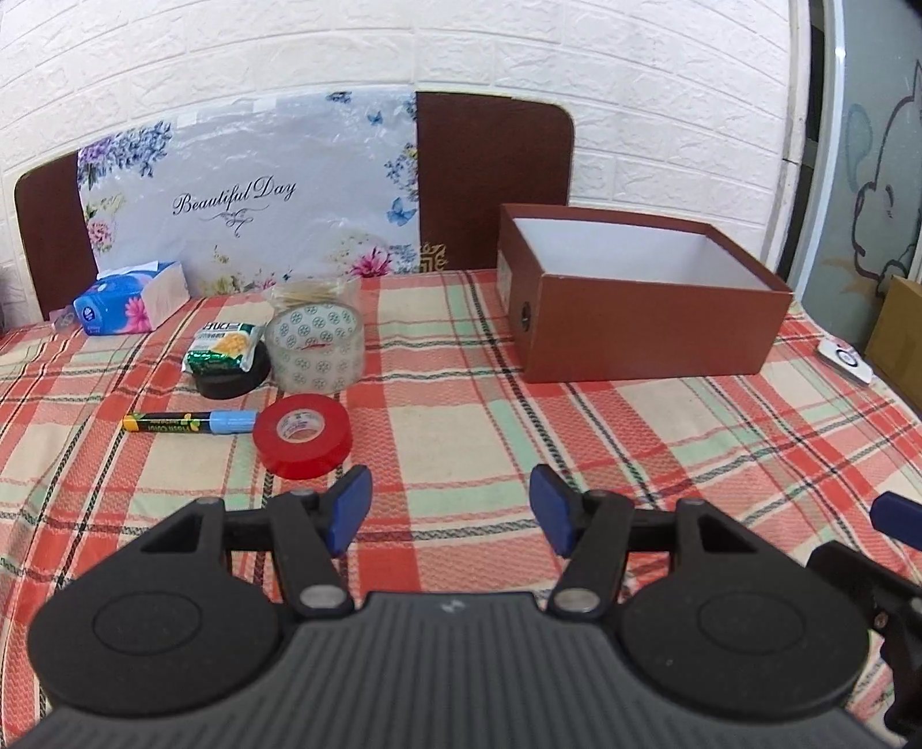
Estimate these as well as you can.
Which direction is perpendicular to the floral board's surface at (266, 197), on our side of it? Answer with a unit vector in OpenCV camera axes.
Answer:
x=0.21, y=0.54, z=-0.82
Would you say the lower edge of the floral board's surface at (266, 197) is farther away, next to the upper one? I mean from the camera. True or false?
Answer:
True
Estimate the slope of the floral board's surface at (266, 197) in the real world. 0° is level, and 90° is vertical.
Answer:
86 deg
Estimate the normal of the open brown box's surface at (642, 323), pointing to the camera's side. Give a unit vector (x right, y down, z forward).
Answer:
x=0.08, y=0.68, z=-0.73
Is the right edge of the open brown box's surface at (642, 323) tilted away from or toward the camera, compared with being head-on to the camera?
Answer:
Away
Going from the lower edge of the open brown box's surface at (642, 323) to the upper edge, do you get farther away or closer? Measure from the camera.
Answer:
Closer
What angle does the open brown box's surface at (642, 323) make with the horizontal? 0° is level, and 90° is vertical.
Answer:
84 deg
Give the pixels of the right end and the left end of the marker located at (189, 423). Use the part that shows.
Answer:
(258, 422) and (121, 422)
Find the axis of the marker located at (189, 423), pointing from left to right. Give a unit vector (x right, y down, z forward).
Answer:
x=1.00, y=-0.04, z=0.09
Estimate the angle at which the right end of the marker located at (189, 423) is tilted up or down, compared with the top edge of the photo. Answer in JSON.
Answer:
{"direction": "none", "degrees": 0}
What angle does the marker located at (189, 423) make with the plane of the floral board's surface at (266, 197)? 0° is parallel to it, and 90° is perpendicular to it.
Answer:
6 deg
